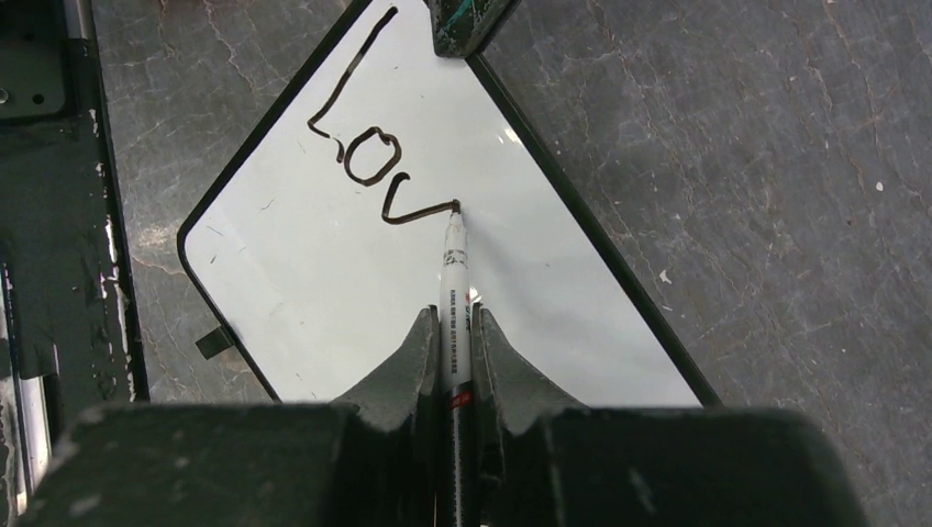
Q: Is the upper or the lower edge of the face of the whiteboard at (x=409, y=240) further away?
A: lower
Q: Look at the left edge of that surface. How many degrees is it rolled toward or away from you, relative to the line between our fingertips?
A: 25 deg away
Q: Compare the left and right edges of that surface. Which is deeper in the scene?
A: left
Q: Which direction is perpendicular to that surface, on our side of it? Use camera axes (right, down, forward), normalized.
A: [-0.42, 0.27, -0.87]
